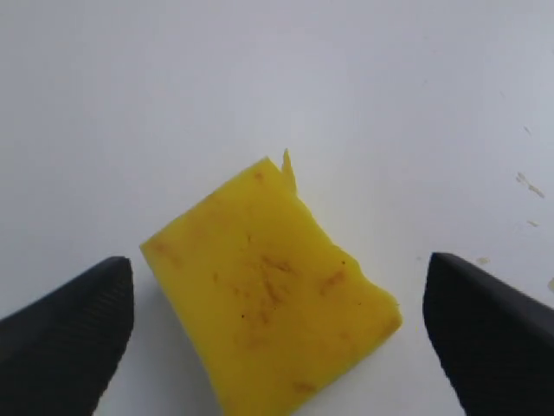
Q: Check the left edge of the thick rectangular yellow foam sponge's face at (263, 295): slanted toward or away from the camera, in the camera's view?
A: Away from the camera.
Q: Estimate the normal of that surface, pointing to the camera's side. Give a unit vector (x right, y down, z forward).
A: [-0.21, -0.30, -0.93]
